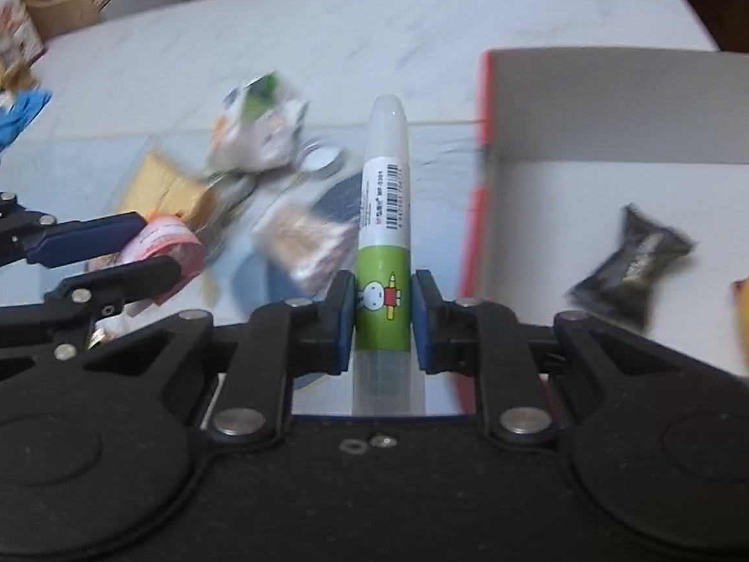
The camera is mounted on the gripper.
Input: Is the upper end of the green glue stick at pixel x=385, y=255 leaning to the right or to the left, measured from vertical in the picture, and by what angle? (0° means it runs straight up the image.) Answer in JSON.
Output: {"direction": "right", "degrees": 1}
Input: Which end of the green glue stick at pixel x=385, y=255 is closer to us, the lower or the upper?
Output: lower
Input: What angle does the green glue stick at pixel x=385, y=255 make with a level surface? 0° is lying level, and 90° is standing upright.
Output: 7°
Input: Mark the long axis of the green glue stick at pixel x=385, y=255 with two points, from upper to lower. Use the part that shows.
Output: x=388, y=95 and x=382, y=415
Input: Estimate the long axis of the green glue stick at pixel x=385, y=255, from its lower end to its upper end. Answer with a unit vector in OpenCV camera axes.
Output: (0.03, -0.93, 0.36)
